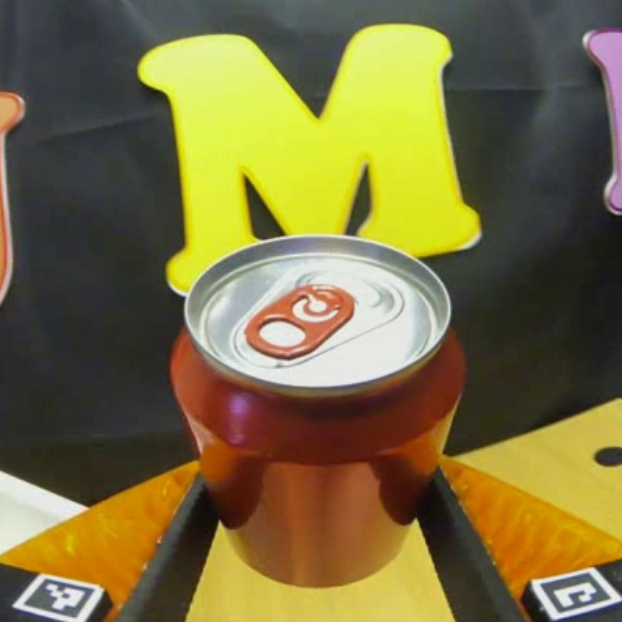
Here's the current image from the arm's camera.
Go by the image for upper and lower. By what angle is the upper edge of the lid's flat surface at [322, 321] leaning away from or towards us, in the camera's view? Away by 42°
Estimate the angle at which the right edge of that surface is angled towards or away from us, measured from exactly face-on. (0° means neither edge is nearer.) 0°
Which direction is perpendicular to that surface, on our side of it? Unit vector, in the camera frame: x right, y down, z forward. x=-0.01, y=-0.69, z=-0.72
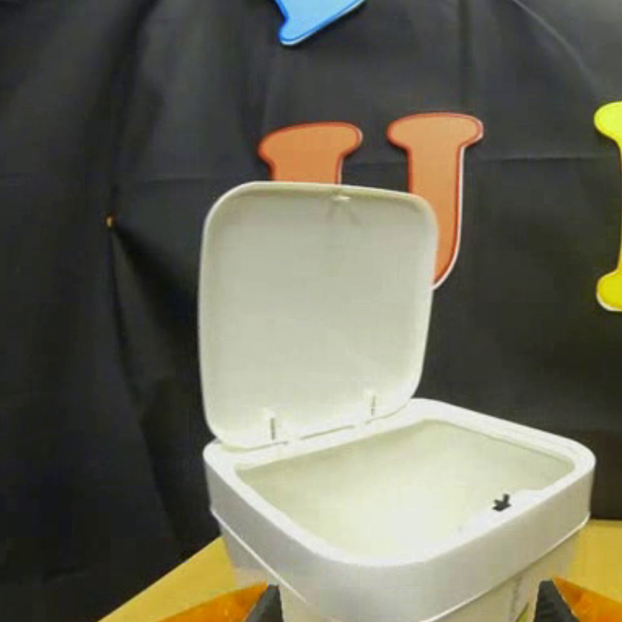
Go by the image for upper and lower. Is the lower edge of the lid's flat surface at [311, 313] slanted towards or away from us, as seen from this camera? Away
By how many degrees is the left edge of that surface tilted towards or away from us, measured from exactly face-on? Towards by 34°
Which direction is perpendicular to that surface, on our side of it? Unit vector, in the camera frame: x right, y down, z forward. x=0.54, y=0.18, z=-0.82
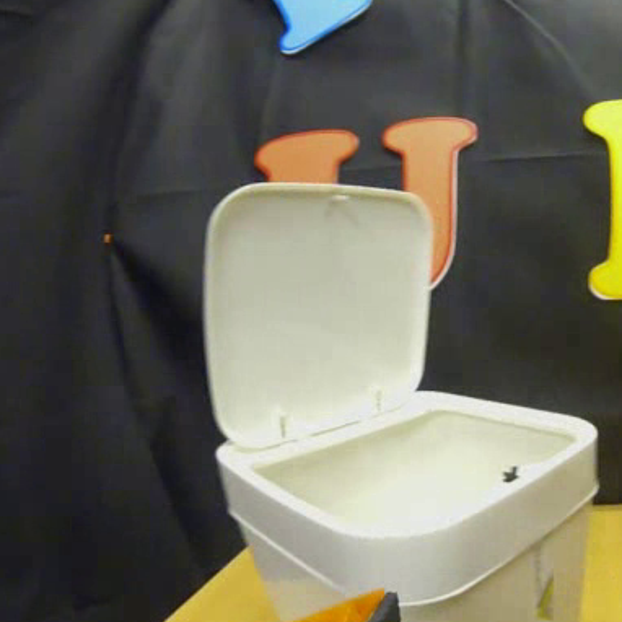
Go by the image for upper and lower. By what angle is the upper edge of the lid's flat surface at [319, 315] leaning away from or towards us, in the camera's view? Towards by 9°
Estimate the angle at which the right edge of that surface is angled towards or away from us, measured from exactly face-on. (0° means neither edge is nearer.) Away by 35°
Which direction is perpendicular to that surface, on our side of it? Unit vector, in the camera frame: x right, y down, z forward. x=0.55, y=0.12, z=-0.83
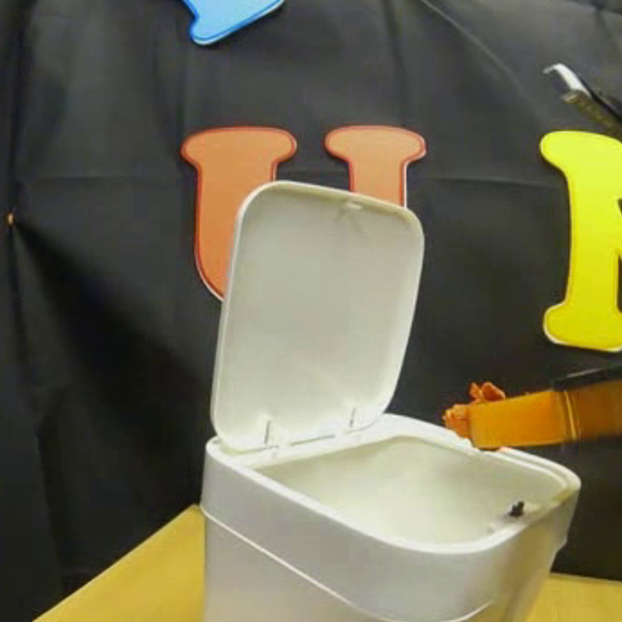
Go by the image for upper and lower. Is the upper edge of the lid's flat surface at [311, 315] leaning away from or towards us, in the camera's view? Towards
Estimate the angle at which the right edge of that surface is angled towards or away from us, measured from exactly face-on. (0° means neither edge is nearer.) Away by 47°
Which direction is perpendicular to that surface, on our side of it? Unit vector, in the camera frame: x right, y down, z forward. x=0.72, y=0.19, z=-0.67
